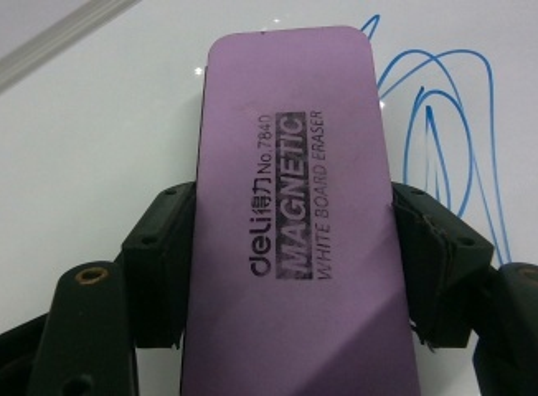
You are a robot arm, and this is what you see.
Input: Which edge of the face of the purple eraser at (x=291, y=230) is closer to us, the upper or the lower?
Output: the lower edge
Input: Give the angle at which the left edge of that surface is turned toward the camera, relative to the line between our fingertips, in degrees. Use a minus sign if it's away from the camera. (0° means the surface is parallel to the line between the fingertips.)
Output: -5
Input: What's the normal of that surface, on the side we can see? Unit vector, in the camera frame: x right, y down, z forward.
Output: [-0.04, -0.35, -0.94]
